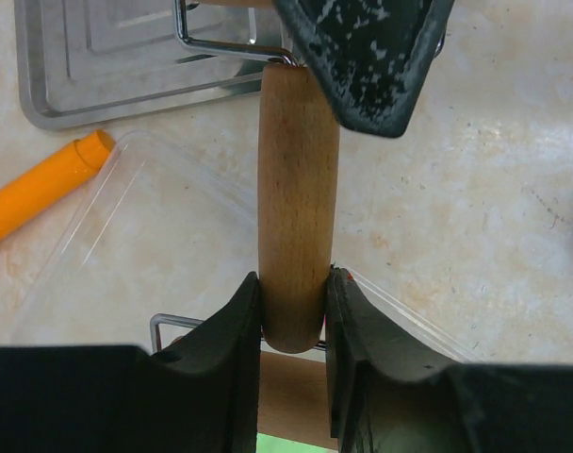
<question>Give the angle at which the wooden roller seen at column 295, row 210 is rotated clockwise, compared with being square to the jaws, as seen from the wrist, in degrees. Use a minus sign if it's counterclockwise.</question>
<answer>1</answer>
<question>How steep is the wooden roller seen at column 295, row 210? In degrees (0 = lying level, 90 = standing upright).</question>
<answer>23 deg</answer>
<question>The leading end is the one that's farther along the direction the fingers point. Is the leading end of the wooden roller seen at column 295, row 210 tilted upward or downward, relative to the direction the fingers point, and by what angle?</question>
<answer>62 deg up</answer>
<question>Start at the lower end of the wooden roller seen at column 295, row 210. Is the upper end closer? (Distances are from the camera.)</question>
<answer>yes</answer>
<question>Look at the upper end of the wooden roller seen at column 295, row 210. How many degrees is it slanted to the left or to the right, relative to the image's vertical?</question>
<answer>1 deg right</answer>
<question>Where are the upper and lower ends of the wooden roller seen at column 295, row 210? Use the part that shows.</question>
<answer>column 297, row 64 and column 293, row 352</answer>
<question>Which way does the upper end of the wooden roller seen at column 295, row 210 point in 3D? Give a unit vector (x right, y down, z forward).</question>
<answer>[0.01, -0.93, -0.38]</answer>
